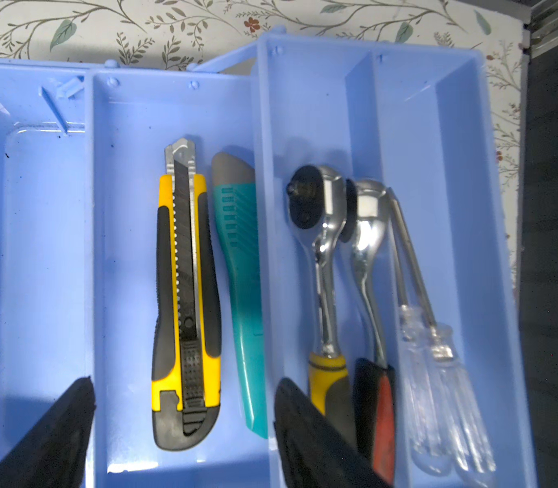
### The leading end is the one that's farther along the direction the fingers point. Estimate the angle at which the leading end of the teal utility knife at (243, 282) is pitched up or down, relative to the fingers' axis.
up by 62 degrees

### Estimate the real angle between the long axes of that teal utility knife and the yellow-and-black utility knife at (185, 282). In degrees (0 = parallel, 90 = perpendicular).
8 degrees

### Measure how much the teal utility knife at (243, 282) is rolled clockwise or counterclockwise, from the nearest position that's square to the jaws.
counterclockwise by 6 degrees

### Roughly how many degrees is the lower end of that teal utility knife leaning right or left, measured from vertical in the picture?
right by 6 degrees

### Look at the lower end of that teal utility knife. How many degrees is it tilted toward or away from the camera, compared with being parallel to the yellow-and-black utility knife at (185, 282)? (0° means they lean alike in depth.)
away by 8 degrees

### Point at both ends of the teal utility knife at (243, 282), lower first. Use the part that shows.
(258, 437) and (230, 150)

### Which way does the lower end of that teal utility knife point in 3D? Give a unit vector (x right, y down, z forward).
[0.10, 0.99, 0.03]

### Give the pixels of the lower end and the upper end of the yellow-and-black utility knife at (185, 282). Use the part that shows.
(190, 450) and (180, 138)

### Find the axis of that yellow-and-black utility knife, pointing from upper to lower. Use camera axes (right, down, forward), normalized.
[0.07, 0.99, -0.11]

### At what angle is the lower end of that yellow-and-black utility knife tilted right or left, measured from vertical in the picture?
right by 2 degrees

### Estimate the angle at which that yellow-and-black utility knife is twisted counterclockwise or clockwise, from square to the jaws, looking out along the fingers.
counterclockwise by 2 degrees

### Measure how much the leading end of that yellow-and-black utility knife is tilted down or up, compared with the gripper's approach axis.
up by 55 degrees

